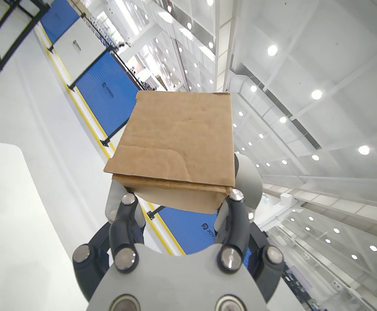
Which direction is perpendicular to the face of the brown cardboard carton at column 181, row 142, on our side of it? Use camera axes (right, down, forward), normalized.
(-0.02, -0.45, -0.89)
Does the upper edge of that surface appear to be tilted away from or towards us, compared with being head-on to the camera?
Away
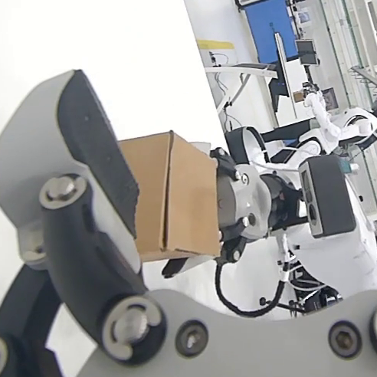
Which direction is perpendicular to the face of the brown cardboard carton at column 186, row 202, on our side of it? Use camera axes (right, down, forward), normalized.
(0.89, -0.10, -0.44)
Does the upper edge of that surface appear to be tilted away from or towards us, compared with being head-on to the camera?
Away
